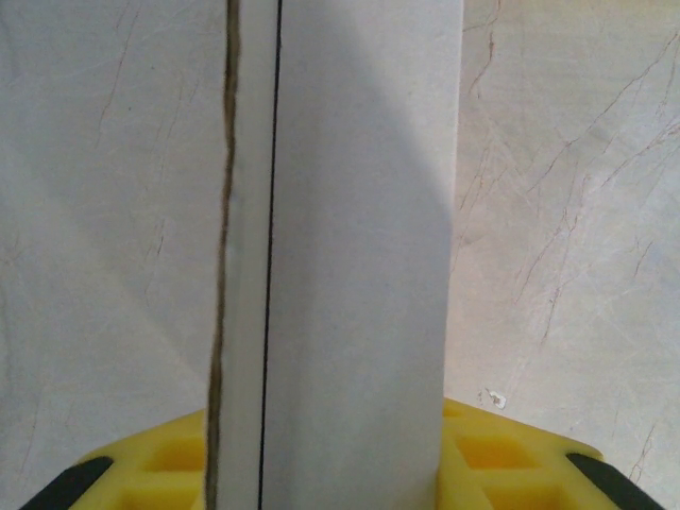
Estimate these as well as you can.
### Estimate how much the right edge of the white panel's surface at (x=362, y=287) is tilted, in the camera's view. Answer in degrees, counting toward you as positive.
-5

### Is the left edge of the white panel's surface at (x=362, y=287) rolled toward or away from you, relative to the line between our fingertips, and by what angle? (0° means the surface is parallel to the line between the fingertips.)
1° toward me.

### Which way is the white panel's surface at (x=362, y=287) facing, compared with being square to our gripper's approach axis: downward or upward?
Upward.

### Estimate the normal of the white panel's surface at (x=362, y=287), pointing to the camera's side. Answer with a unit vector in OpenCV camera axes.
x=0.03, y=0.00, z=-1.00

